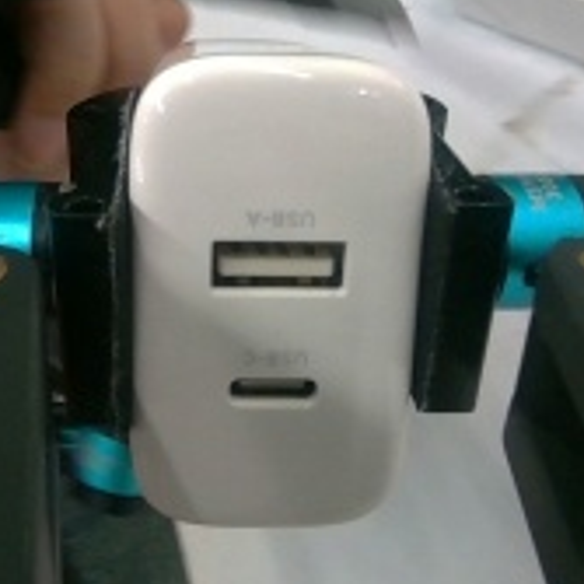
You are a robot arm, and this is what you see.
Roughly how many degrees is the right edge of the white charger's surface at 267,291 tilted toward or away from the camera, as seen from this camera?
away by 4°

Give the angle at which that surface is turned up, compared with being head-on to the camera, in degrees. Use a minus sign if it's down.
-20

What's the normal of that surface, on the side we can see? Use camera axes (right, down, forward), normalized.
[0.10, 0.34, -0.93]

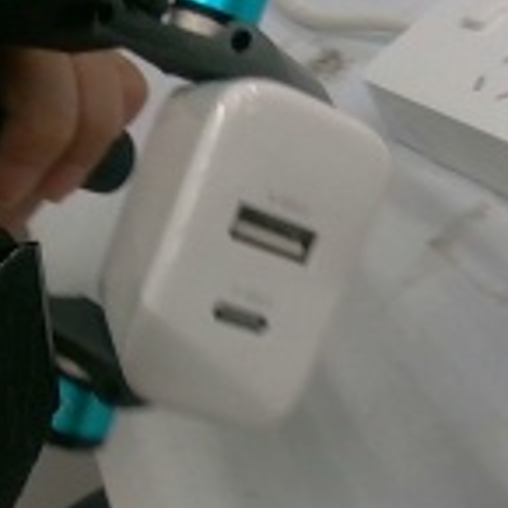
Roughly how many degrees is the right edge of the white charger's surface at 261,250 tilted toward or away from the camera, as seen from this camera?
away by 10°

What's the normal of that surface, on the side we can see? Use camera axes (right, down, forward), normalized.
[0.17, 0.11, -0.98]

